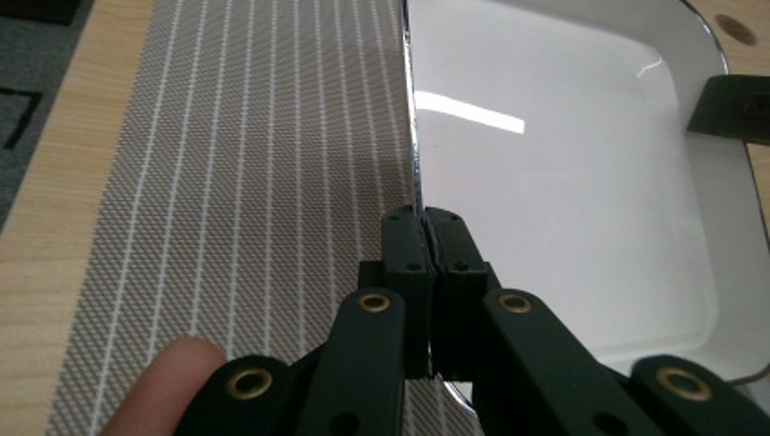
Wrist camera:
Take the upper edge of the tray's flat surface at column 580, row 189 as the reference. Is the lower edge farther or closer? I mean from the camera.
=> closer
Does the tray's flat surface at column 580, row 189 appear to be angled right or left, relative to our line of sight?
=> right
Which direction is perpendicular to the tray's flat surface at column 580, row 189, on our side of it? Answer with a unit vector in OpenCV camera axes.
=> [0.21, -0.25, -0.94]
